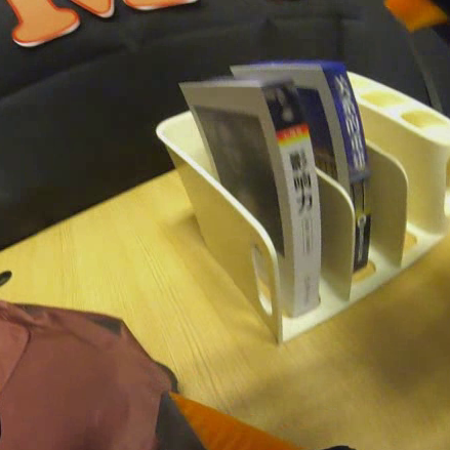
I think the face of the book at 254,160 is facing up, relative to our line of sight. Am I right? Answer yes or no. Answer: no
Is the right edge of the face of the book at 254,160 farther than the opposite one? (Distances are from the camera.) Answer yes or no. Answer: no
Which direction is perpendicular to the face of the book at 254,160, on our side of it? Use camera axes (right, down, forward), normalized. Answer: [-0.90, 0.34, -0.27]
